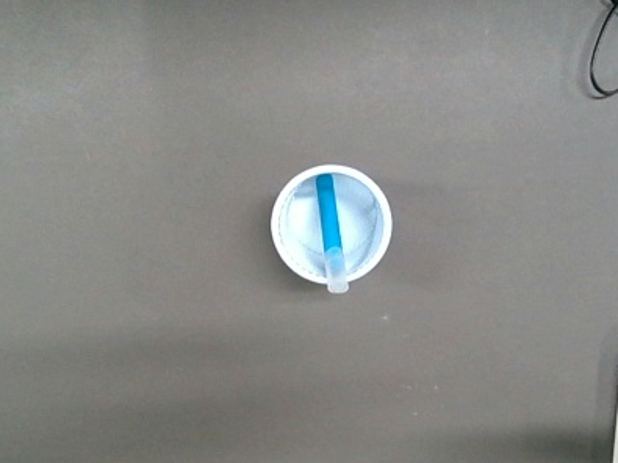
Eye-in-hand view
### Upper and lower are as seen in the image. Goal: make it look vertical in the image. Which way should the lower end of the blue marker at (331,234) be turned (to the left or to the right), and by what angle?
turn it to the left by 7°

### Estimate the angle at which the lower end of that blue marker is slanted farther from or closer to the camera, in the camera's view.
closer to the camera by 35°

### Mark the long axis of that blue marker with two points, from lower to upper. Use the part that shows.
(338,293) and (323,174)

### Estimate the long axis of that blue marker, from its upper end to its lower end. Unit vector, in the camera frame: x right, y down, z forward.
x=0.08, y=0.81, z=-0.58

